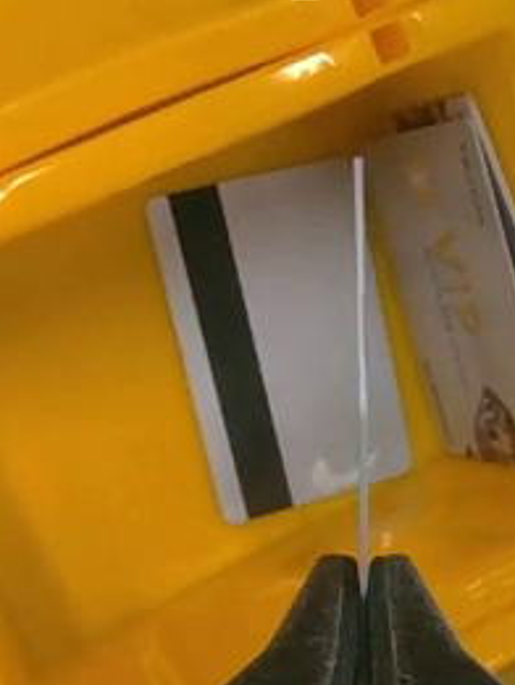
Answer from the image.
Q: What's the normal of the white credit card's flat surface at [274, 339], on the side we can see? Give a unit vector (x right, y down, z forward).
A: x=0.21, y=0.09, z=-0.97
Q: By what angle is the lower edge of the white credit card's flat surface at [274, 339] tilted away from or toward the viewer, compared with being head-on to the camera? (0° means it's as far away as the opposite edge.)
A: away by 5 deg
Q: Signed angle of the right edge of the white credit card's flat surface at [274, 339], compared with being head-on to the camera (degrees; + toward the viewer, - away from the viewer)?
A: -13
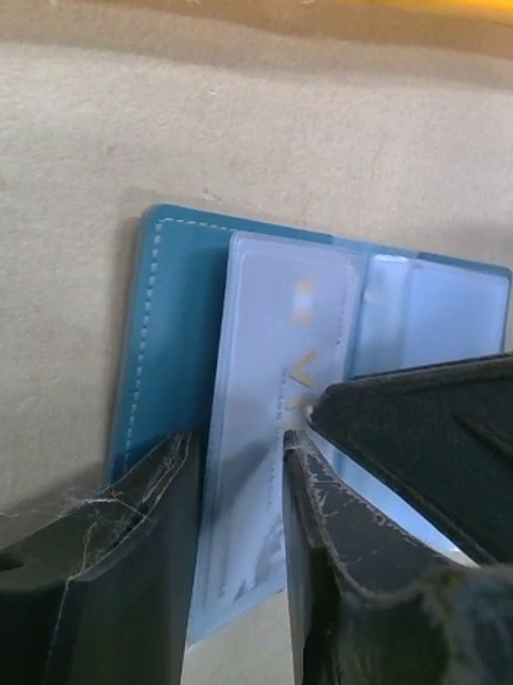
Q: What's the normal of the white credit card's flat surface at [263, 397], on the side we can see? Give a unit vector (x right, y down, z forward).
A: x=0.65, y=0.15, z=-0.75
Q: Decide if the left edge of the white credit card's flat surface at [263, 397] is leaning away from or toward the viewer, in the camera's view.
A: toward
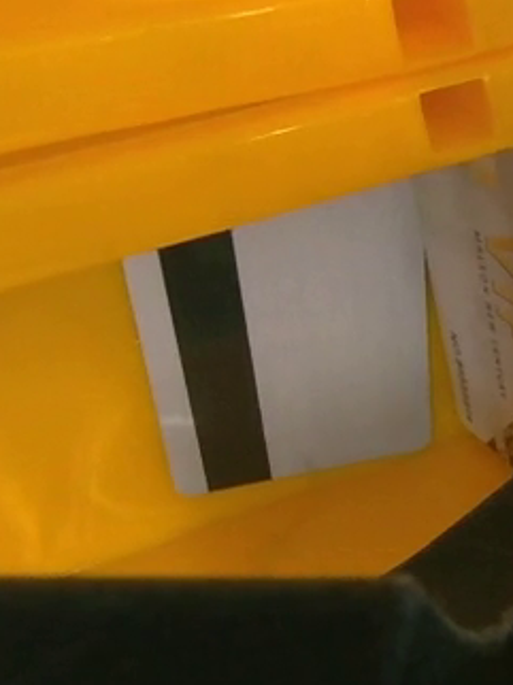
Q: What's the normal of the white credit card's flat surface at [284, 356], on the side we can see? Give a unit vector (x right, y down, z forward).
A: x=0.06, y=0.48, z=-0.87
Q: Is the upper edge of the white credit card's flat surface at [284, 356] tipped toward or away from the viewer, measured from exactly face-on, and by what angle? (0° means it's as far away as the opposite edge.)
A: toward by 30 deg
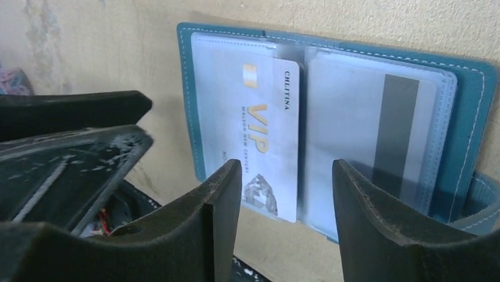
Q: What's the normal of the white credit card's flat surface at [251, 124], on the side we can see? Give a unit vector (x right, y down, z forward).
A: x=-0.68, y=0.34, z=-0.65
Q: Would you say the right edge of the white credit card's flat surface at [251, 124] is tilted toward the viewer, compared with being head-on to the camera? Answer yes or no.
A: yes
